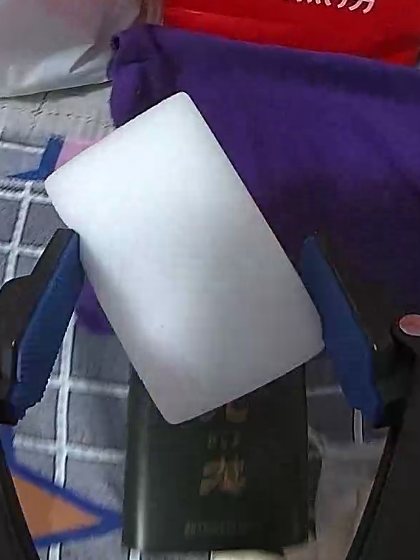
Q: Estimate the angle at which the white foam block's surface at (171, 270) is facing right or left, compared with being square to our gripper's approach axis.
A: 8° left.
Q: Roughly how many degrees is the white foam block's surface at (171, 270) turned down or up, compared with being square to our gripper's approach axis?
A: 29° up.
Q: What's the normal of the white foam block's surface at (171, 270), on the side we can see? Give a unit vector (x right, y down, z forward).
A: x=-0.07, y=0.11, z=-0.99
